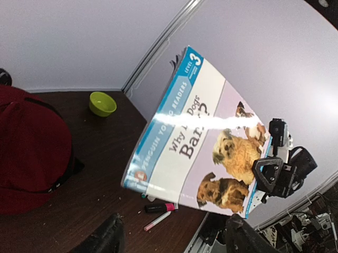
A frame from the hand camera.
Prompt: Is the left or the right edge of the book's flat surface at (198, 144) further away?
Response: The right edge.

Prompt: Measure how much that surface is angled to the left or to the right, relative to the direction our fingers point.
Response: To the right by 36 deg.

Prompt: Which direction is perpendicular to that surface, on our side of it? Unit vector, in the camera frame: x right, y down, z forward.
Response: [0.54, 0.04, -0.84]

